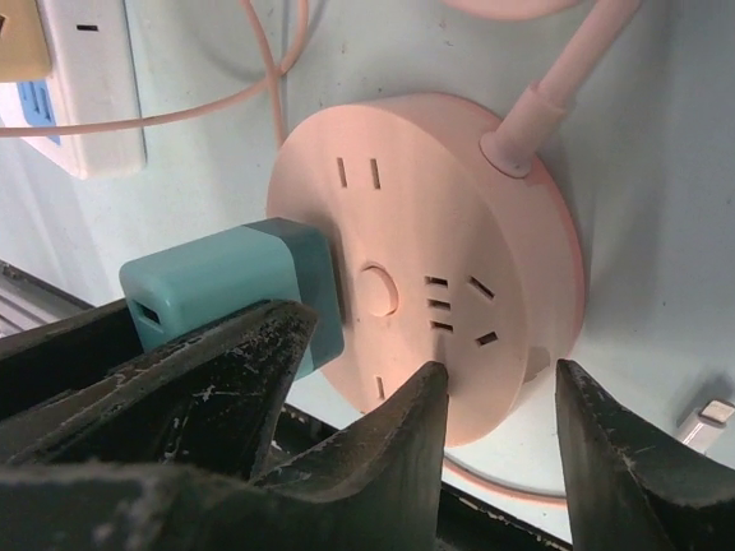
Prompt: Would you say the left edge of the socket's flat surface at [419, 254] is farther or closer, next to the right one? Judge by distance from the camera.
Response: Farther

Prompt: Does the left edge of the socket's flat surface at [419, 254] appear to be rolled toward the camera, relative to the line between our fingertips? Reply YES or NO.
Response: NO

